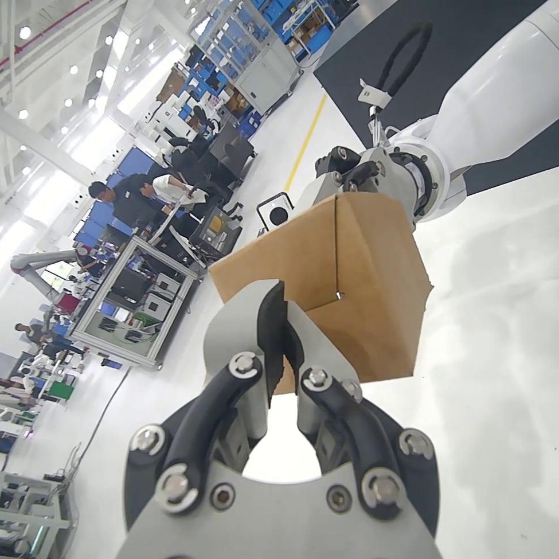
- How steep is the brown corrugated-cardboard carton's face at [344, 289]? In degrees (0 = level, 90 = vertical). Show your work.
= Normal (right, down, forward): [-0.37, 0.18, -0.91]
Up: [-0.71, -0.51, -0.49]
Result: 52 deg
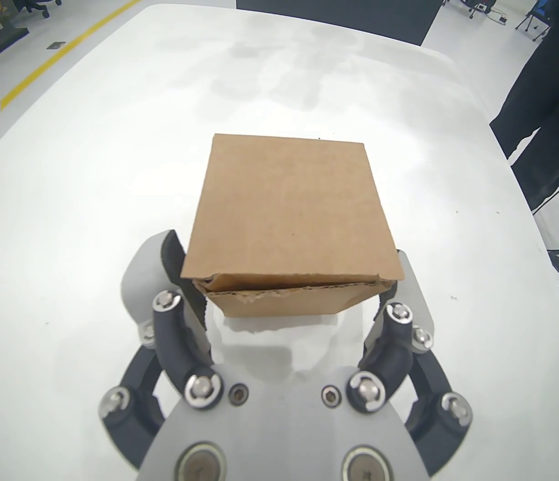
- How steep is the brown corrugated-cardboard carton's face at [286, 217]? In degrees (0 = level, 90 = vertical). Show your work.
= Normal (right, down, forward): [0.05, -0.48, -0.88]
Up: [0.08, -0.42, -0.90]
Result: 4 deg
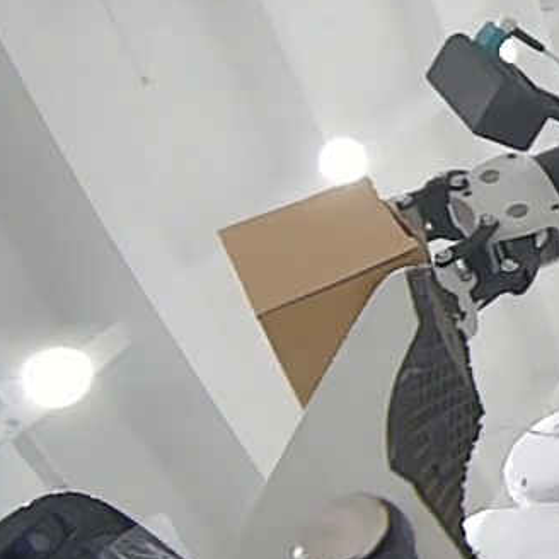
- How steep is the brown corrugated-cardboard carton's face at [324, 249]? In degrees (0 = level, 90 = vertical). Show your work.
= Normal (right, down, forward): [-0.35, -0.74, -0.57]
Up: [-0.74, 0.04, 0.67]
Result: 81 deg
